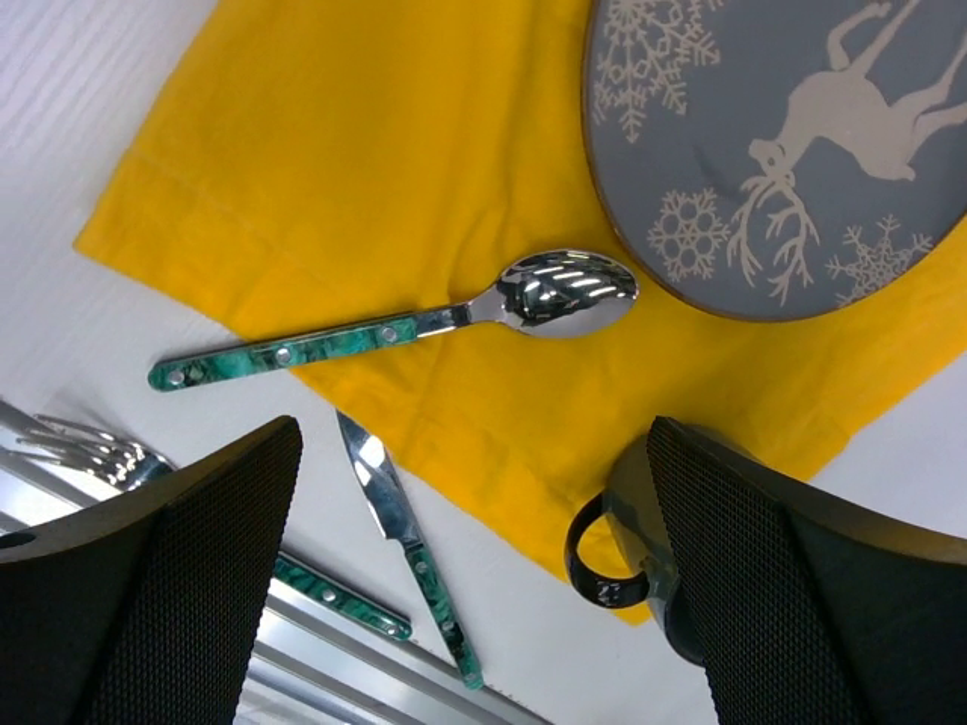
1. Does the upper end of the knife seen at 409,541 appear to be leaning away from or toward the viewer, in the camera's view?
toward the viewer
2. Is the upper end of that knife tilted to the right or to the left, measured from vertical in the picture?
to the left
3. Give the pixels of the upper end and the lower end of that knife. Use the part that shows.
345,407 and 480,687
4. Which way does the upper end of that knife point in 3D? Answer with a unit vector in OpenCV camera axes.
[-0.31, -0.87, -0.38]
